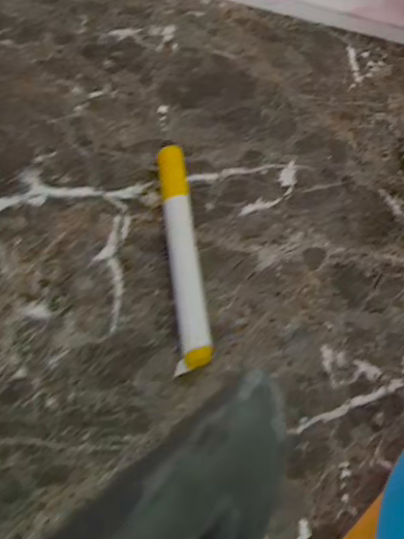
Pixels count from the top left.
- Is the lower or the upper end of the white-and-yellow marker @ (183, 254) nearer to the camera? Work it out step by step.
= Ends: upper (169, 145); lower (197, 368)
Axis, lower to upper (right, down, forward): [-0.19, -0.90, 0.39]
Result: the lower end
